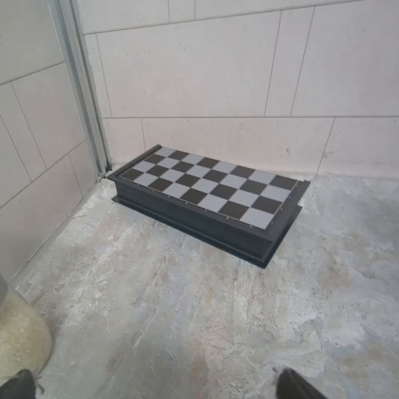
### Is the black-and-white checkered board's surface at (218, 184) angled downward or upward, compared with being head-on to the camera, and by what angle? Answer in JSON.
{"direction": "up", "degrees": 59}

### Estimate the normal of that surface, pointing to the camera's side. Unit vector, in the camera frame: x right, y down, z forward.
x=-0.01, y=-0.83, z=-0.56

